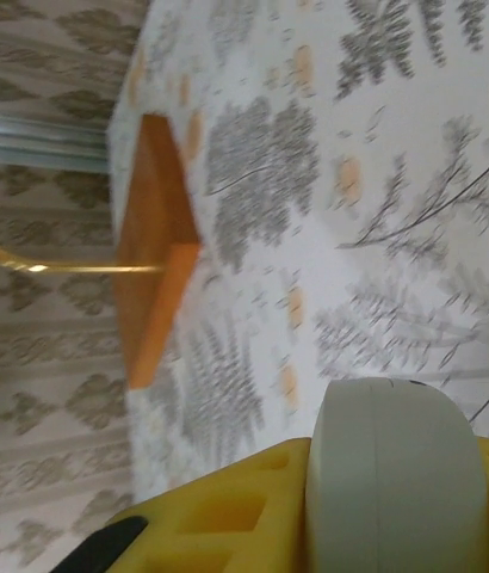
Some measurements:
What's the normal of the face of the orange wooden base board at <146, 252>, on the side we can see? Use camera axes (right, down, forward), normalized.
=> [-0.92, 0.05, -0.38]
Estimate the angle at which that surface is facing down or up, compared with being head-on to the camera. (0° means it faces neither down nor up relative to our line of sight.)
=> down by 4 degrees
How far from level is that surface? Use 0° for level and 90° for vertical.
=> 1 degree
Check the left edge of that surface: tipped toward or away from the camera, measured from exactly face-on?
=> away from the camera
